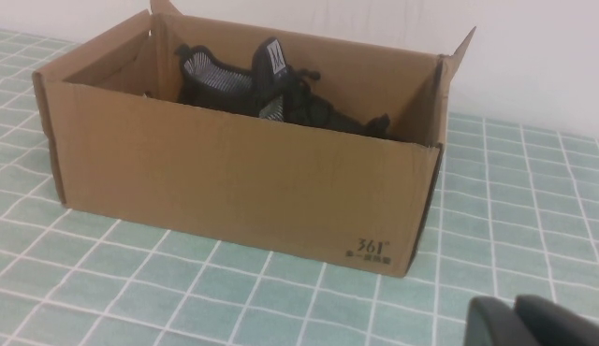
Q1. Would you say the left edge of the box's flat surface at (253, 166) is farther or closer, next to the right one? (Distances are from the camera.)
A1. farther

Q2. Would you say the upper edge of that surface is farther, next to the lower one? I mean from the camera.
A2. nope

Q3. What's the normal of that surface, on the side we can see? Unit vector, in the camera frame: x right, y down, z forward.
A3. x=-0.24, y=0.51, z=-0.82

